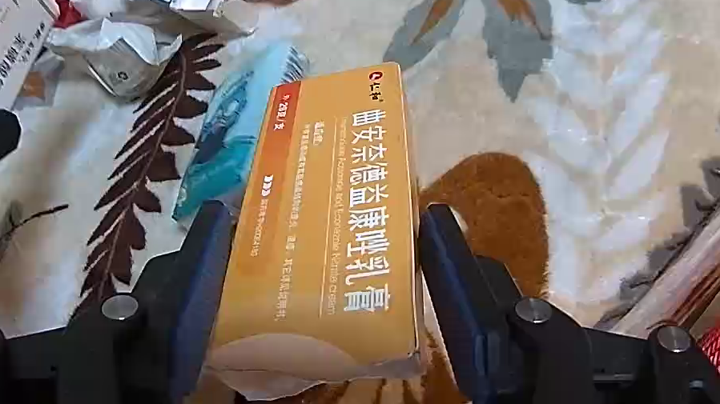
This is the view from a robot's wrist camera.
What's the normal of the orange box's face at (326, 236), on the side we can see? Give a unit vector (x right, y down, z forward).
(-0.19, -0.61, -0.77)
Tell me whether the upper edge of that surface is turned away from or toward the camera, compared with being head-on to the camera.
away from the camera
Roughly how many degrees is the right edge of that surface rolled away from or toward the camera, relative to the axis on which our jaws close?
14 degrees toward the camera
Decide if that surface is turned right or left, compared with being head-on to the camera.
left
